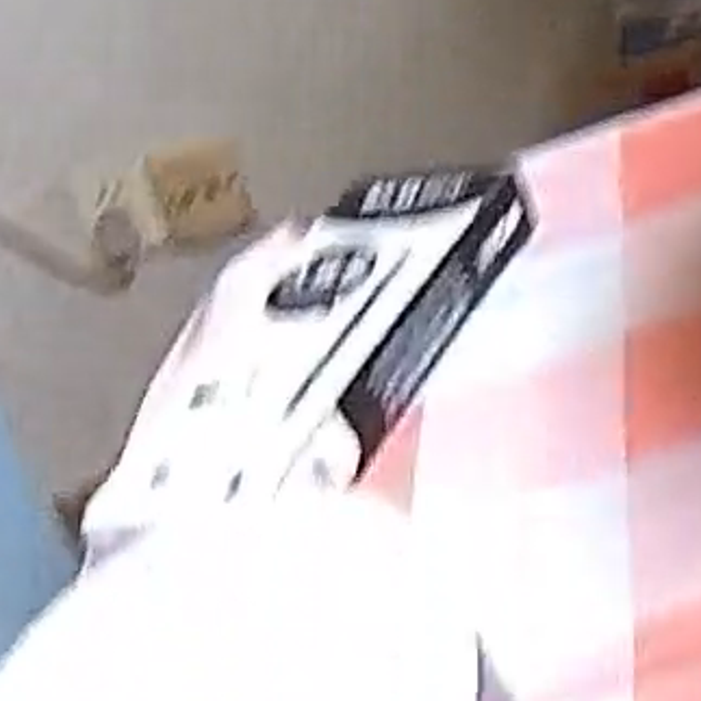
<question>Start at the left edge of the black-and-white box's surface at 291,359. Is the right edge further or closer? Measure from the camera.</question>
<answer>closer</answer>
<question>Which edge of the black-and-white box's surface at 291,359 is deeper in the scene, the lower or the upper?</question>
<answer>upper</answer>
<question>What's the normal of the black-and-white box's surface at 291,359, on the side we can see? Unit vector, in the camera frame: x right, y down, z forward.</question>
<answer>[-0.39, -0.80, -0.45]</answer>
